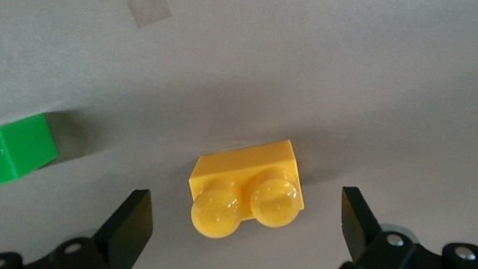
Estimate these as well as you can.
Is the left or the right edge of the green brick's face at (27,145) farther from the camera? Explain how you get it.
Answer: Normal (right, down, forward): [0.95, -0.27, -0.13]
Result: the right edge
